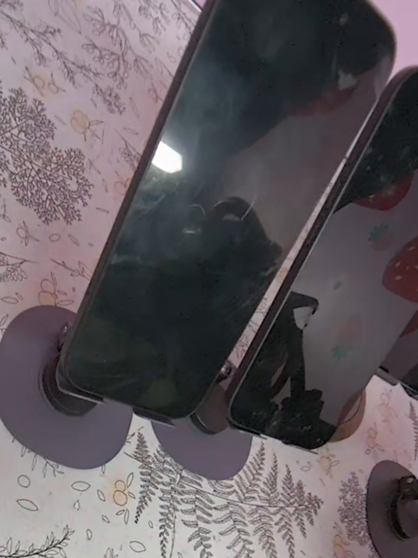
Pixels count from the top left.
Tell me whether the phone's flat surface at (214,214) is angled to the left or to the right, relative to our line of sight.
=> to the right
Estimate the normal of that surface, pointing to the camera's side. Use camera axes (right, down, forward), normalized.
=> [0.44, 0.33, -0.84]
